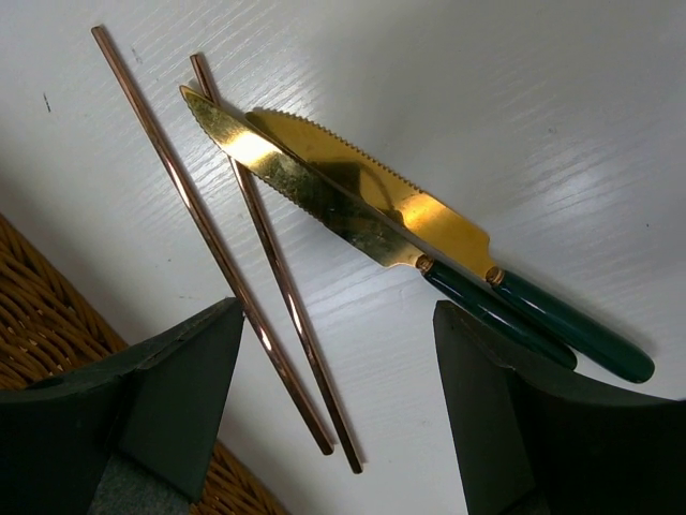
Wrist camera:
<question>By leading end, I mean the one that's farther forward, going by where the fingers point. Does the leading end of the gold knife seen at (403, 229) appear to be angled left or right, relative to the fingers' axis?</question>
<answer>left</answer>
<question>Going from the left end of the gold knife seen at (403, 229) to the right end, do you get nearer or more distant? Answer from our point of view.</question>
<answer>more distant</answer>
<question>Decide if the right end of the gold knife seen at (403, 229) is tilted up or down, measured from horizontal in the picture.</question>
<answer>down</answer>
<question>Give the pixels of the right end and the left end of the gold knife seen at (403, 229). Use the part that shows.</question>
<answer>(645, 383) and (181, 90)</answer>
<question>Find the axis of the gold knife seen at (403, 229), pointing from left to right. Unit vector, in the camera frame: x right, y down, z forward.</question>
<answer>x=0.85, y=0.52, z=0.11</answer>
